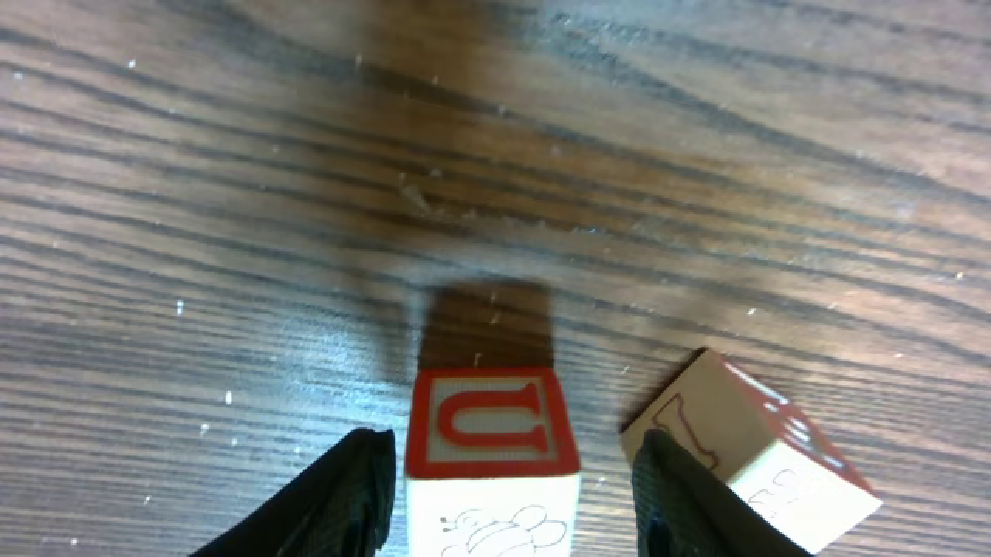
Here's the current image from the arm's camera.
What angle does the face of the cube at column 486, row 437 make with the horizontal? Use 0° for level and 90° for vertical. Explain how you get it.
Normal (right, down, forward): (0.05, -0.87, -0.50)
Up: (0.07, 0.44, -0.89)
Result: 86 deg

